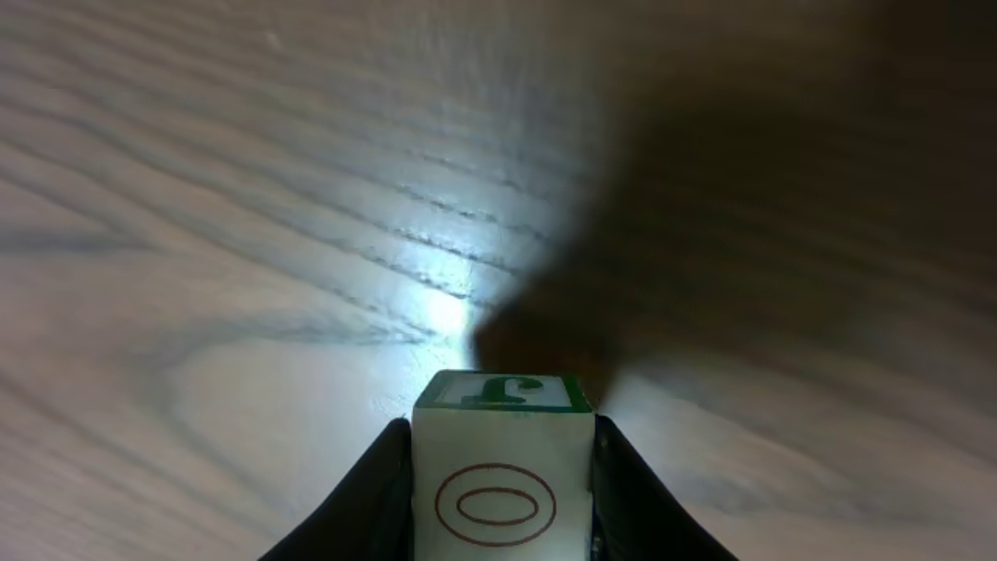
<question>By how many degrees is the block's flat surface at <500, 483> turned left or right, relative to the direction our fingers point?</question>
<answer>0°</answer>
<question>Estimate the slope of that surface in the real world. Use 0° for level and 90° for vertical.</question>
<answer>17°</answer>
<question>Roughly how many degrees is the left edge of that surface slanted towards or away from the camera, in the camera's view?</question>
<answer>0°</answer>
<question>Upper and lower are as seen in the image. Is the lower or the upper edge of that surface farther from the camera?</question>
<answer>Lower</answer>
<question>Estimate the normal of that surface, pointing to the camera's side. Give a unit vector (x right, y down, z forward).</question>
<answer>x=0.00, y=0.10, z=-1.00</answer>
